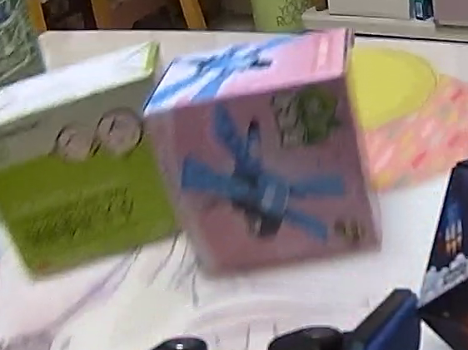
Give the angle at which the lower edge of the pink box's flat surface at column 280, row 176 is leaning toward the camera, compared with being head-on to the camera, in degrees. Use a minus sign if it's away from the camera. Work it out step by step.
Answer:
Normal (right, down, forward): x=-0.10, y=0.55, z=-0.83
Result: -34
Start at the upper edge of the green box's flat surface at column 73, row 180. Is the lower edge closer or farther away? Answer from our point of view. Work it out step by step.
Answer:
Normal (right, down, forward): x=0.12, y=0.45, z=-0.88
Result: Farther away
